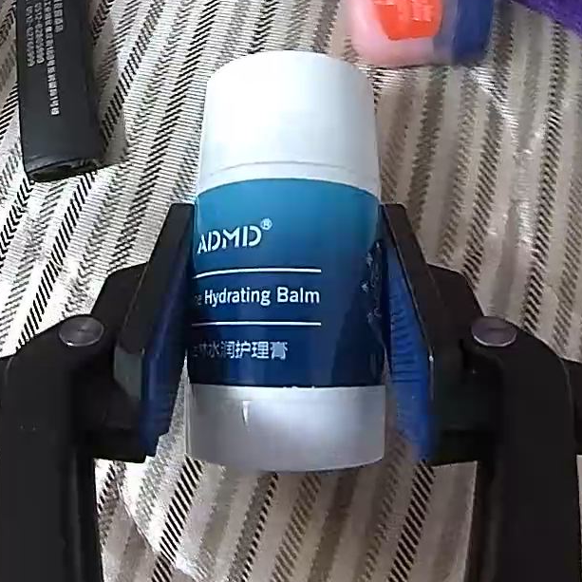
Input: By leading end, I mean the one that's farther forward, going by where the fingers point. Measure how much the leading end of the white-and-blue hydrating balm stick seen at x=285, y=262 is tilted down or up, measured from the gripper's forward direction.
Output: 52 degrees up.
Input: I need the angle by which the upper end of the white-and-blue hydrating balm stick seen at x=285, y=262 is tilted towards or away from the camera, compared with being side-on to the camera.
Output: 6 degrees away from the camera.
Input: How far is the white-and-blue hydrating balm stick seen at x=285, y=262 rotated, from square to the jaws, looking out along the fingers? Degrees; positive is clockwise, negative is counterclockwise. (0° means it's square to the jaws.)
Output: 1
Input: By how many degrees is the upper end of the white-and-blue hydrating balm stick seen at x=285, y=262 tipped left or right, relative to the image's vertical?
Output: 1 degree right.
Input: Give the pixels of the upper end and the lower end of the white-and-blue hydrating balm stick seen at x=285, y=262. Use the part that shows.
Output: x=289, y=51 and x=281, y=470
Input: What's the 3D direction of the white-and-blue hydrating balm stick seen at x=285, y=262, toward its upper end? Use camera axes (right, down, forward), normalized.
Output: x=0.02, y=-1.00, z=0.04
